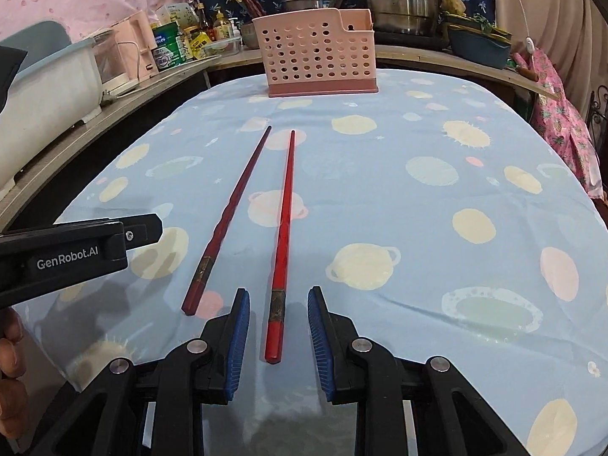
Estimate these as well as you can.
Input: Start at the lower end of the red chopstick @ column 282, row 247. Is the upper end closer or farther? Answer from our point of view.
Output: Farther
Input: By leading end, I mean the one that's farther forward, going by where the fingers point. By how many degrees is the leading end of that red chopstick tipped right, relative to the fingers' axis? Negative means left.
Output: 5
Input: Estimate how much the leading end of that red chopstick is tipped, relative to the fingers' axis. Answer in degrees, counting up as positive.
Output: 31
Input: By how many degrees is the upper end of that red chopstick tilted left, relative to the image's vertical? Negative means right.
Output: -5
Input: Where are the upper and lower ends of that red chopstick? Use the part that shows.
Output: column 292, row 130 and column 272, row 363
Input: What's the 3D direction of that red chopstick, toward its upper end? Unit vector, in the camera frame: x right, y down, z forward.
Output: [0.01, -0.70, 0.71]
